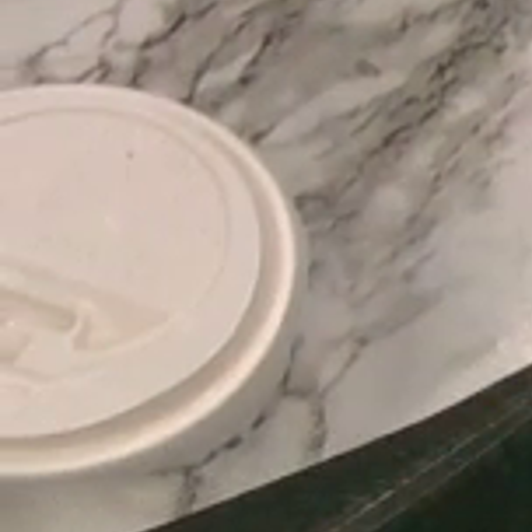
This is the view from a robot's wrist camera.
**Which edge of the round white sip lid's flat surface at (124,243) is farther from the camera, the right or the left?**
The left edge.

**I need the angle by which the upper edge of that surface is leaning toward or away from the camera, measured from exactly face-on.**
Away from the camera by 17°.

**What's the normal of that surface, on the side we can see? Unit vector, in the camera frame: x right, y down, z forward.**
(-0.17, -0.27, -0.95)

